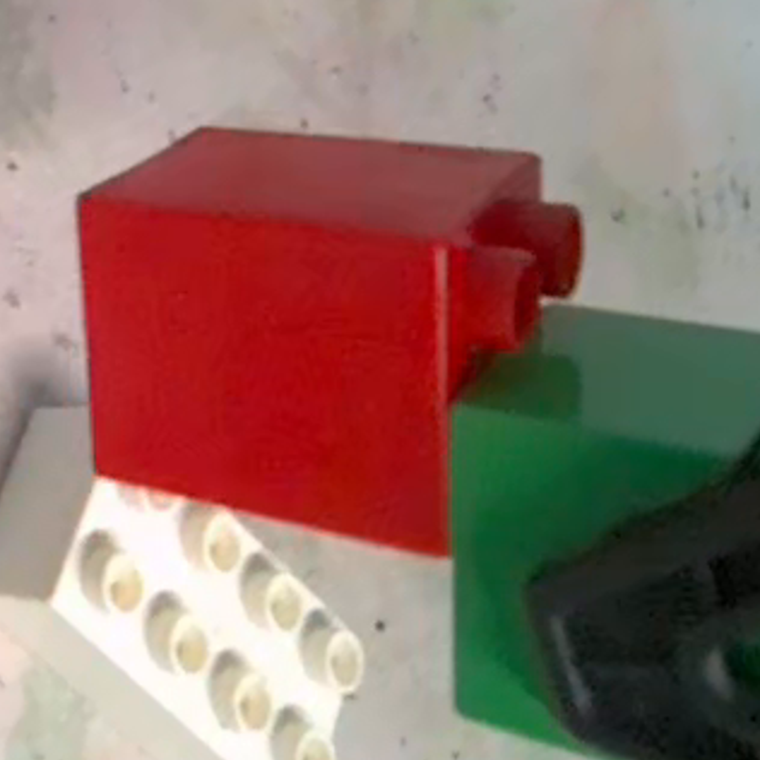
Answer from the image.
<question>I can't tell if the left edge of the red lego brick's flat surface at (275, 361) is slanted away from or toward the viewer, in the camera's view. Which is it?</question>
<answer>away from the viewer</answer>
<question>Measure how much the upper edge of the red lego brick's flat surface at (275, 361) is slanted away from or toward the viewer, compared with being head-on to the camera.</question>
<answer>toward the viewer by 22°</answer>
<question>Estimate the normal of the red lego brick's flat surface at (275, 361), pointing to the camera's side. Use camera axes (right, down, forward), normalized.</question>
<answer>[-0.38, 0.35, -0.86]</answer>
